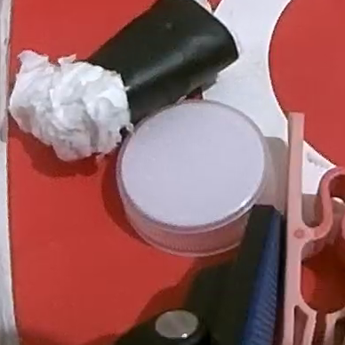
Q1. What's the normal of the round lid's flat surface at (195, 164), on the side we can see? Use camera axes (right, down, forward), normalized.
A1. [-0.12, -0.48, -0.87]

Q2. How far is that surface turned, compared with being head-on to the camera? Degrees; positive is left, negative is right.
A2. 6

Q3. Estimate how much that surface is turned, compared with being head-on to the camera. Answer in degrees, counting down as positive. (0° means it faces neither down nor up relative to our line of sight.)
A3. -30

